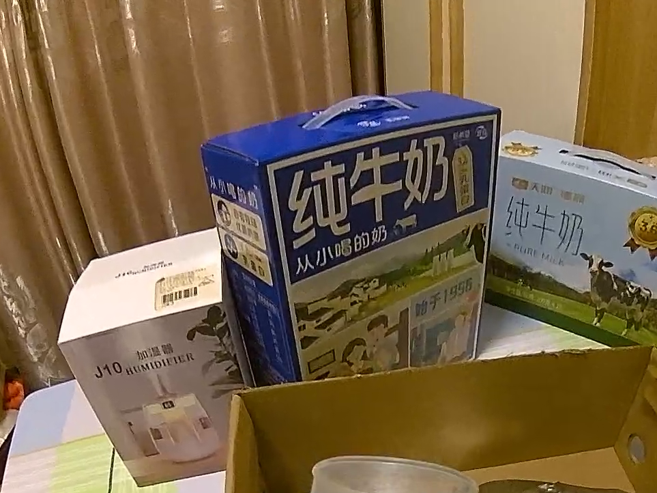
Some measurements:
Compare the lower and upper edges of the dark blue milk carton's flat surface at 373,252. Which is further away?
Lower
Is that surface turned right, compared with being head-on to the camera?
Yes
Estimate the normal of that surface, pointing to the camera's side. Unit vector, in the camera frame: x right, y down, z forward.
[0.57, 0.31, -0.76]
